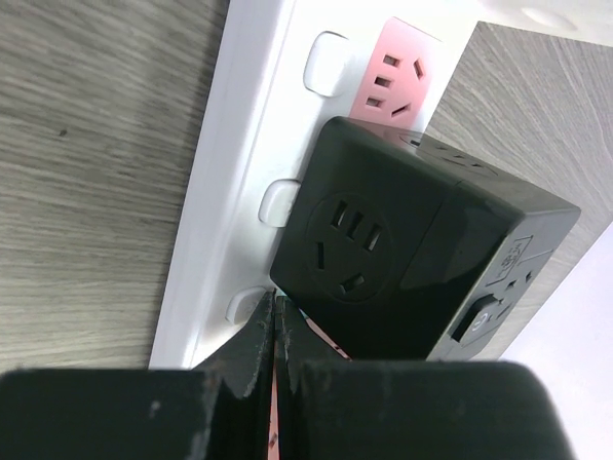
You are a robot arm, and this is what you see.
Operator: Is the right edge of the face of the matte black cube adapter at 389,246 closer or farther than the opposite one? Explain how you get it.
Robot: Normal (right, down, forward): x=-0.69, y=0.09, z=-0.72
Result: closer
